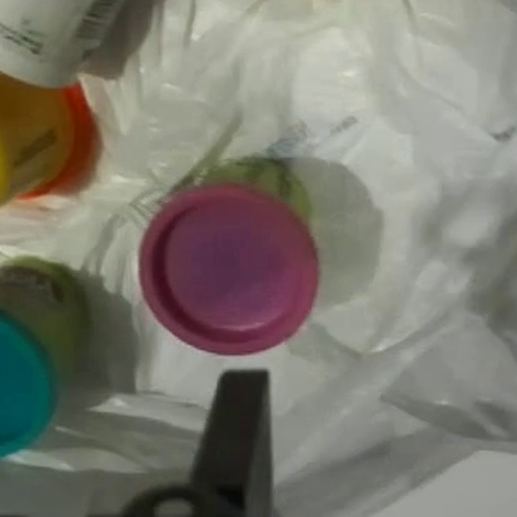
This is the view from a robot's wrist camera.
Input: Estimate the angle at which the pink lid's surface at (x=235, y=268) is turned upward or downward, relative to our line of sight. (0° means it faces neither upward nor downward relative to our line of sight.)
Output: Downward by 20°
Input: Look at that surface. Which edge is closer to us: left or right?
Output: The right edge
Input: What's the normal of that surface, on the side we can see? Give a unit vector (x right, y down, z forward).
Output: [-0.19, 0.32, -0.93]
